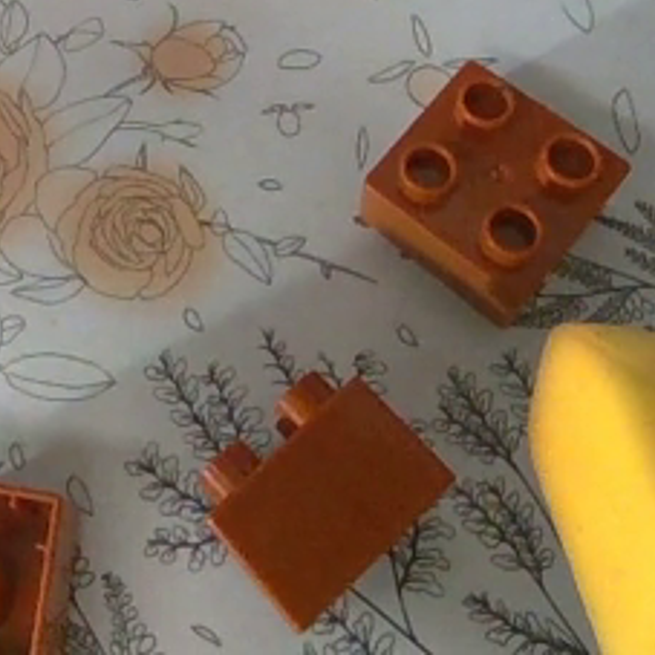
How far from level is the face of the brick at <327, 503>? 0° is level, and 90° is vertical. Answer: 1°
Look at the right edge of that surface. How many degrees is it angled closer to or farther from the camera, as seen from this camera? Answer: 3° farther
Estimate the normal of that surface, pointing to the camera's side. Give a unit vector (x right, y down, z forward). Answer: (0.05, -0.23, -0.97)
